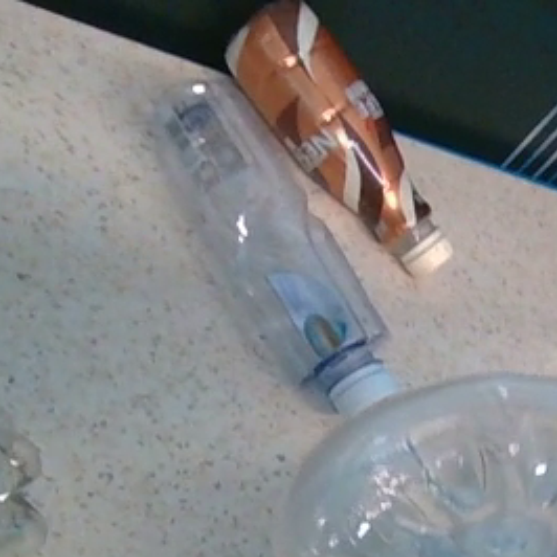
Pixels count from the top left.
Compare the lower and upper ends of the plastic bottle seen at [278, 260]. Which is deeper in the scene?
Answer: the upper end
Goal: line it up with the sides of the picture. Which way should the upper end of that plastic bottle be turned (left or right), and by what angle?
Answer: turn it 29 degrees right
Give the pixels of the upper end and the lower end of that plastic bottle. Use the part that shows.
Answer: [182, 86] and [360, 411]
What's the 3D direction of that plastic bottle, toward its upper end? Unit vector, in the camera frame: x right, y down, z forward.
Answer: x=-0.44, y=-0.85, z=0.29
